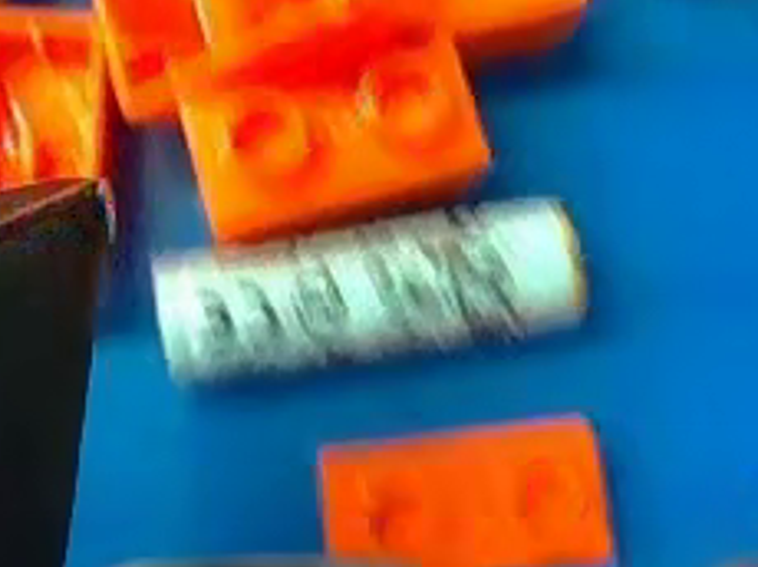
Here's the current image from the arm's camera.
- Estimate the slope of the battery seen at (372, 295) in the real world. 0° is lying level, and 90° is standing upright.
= 0 degrees.
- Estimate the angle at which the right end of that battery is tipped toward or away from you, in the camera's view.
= Away by 8 degrees.
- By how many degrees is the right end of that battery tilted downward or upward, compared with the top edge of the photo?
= Up by 10 degrees.
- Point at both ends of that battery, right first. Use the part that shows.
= (582, 258) and (160, 333)
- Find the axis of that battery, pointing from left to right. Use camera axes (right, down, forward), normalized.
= [0.98, -0.17, 0.13]
